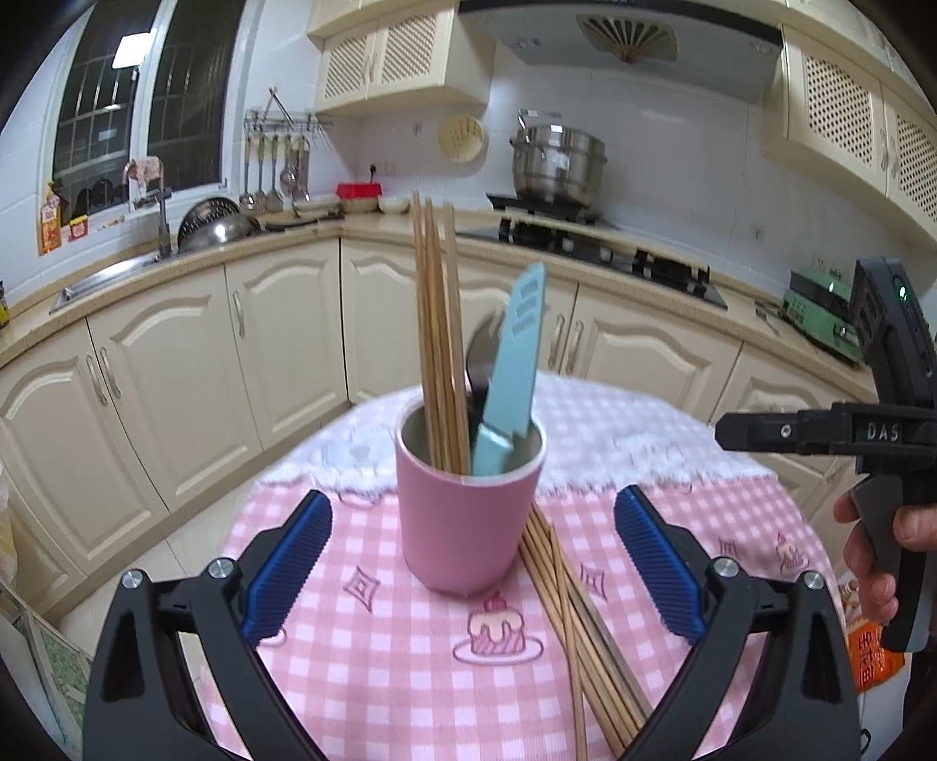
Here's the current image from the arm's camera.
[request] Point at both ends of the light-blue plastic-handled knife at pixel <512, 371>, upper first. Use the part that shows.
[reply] <533, 261> and <488, 480>
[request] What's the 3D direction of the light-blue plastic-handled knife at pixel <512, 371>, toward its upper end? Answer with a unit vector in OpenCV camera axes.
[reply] [0.20, -0.98, -0.06]
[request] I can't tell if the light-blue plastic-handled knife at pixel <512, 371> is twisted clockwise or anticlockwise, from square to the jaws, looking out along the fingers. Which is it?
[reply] Clockwise.
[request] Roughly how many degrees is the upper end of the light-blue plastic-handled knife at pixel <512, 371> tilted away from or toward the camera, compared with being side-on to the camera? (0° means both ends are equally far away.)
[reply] Toward by 1°.
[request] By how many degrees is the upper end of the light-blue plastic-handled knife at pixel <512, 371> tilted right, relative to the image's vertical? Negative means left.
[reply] 12
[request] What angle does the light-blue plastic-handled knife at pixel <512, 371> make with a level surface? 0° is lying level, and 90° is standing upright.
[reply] 62°.
